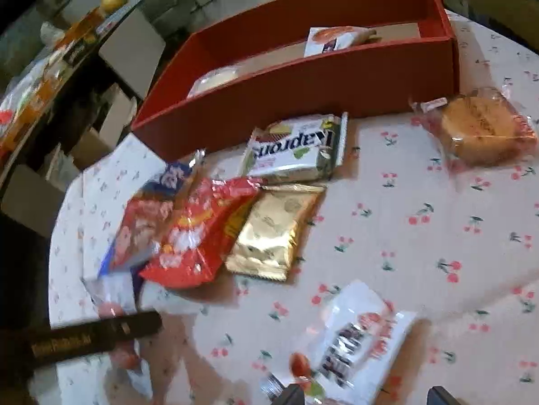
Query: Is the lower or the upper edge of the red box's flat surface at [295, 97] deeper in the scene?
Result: the lower edge
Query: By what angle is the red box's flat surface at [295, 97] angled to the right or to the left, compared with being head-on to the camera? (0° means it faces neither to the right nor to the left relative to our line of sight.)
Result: to the left by 10°
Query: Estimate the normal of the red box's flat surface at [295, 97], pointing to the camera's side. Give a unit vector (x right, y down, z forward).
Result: x=-0.14, y=0.83, z=-0.54
